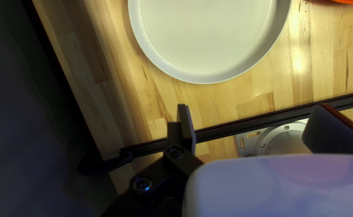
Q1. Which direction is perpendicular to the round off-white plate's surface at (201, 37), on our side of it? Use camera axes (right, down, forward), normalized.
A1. x=0.04, y=0.32, z=-0.95

